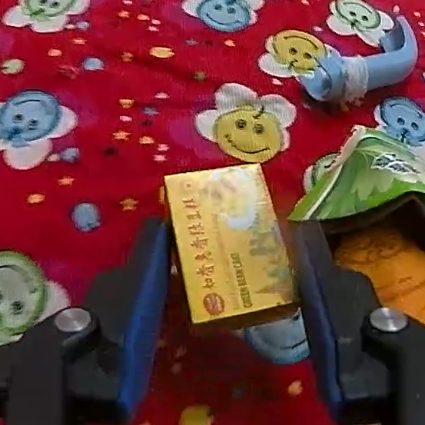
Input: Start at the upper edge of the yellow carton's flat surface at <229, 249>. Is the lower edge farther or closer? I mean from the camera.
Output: Closer
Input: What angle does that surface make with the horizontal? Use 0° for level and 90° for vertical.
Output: 4°
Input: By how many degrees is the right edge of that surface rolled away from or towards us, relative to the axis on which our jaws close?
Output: Away by 5°
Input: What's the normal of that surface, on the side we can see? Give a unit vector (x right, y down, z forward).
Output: x=0.06, y=-0.43, z=-0.90
